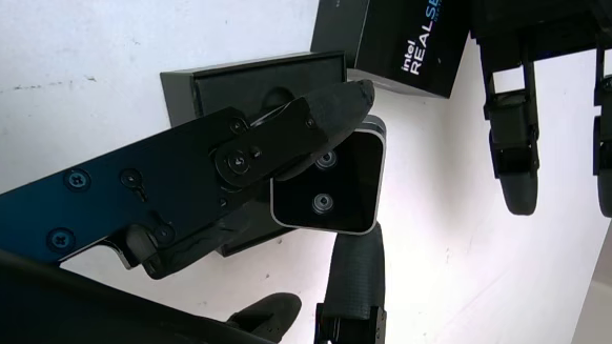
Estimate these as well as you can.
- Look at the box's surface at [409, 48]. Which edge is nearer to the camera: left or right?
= Left
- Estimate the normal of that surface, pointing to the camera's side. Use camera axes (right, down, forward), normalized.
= (0.59, 0.21, -0.78)
